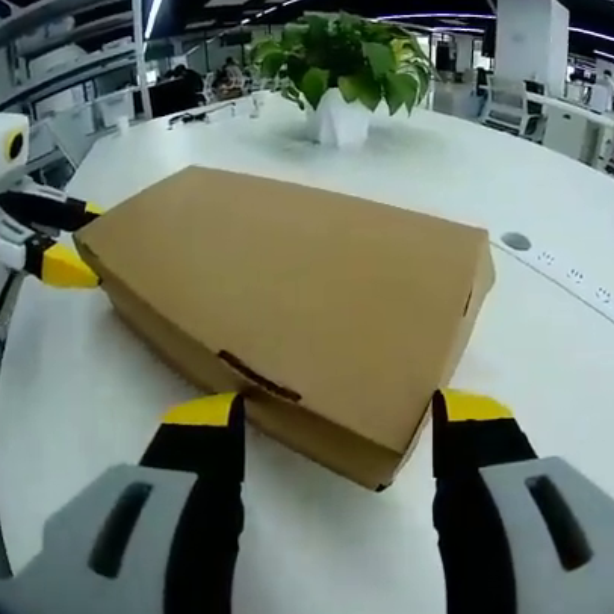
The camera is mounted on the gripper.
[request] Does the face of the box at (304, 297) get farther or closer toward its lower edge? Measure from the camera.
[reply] Closer
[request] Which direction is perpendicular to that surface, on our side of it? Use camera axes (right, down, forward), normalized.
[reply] [-0.08, -0.70, -0.71]
